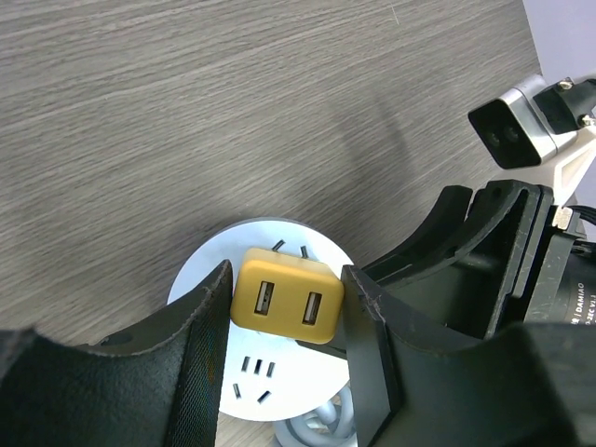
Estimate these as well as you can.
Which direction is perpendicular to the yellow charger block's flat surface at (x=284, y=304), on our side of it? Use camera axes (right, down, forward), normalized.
x=0.06, y=0.10, z=-0.99
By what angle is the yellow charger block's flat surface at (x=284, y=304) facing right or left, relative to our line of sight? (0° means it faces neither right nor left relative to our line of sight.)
1 degree right
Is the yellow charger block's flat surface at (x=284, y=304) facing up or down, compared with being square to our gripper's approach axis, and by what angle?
44 degrees up
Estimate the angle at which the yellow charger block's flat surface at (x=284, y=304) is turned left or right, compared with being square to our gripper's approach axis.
4 degrees right
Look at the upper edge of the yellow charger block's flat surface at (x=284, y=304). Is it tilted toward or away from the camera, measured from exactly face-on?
toward
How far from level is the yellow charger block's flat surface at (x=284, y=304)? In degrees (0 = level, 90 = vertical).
26 degrees
